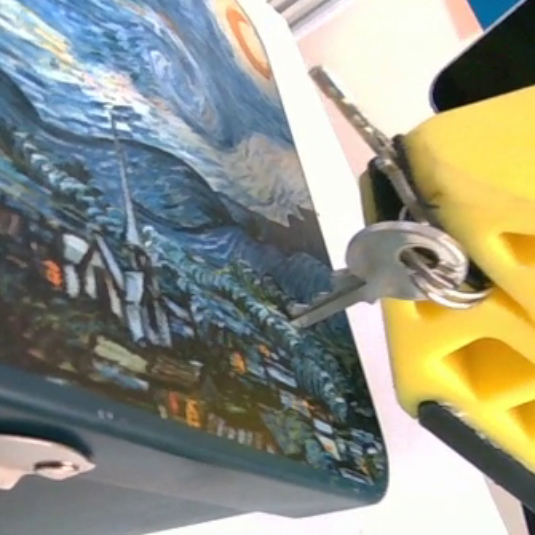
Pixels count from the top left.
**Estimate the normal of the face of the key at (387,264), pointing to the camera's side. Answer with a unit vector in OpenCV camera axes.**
(-0.55, 0.53, -0.65)

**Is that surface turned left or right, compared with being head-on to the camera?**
Left

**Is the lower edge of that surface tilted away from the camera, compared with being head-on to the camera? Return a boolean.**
True

